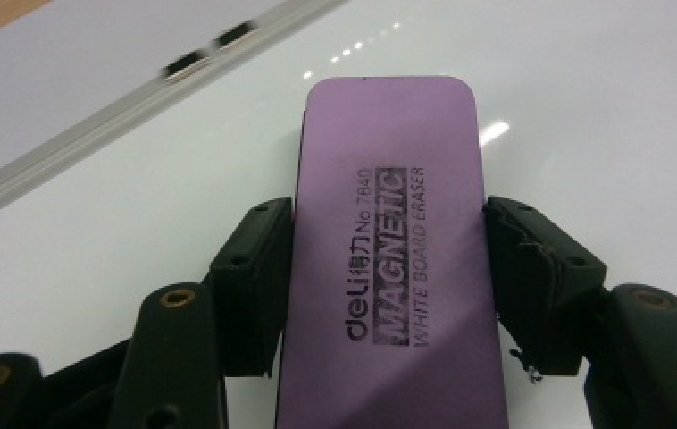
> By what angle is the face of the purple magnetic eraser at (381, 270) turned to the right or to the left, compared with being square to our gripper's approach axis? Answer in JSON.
{"direction": "left", "degrees": 4}
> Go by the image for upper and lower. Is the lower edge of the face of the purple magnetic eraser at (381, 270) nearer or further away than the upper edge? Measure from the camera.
nearer
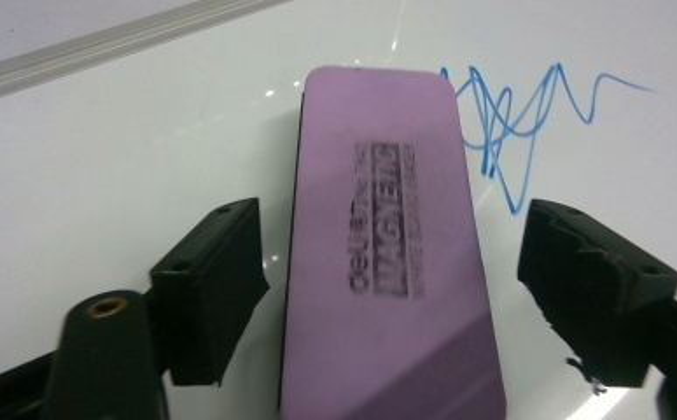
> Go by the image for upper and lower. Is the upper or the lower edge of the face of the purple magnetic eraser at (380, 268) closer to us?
lower
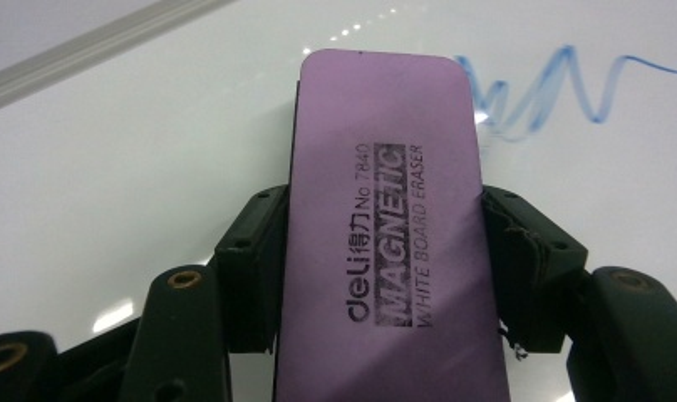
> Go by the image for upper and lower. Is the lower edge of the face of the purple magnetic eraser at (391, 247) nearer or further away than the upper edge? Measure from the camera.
nearer
